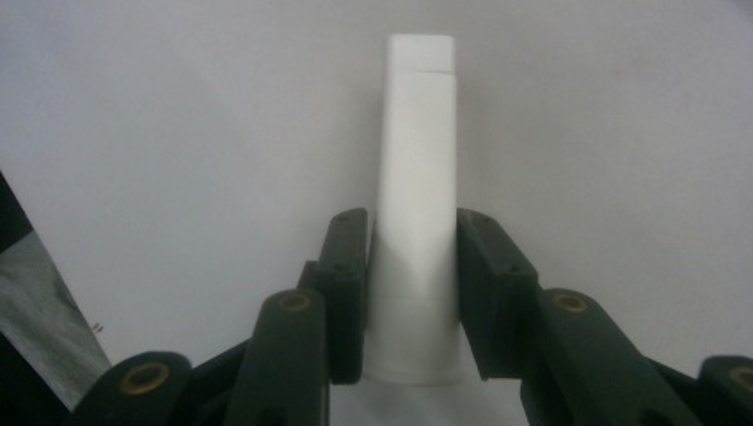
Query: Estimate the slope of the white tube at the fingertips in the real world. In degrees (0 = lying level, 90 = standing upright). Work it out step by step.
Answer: Ends: lower (x=409, y=383); upper (x=425, y=35)
Axis, upper to lower (right, down, forward): [-0.07, 0.97, -0.25]
Up: [0.00, -0.19, -0.98]
Result: 4°
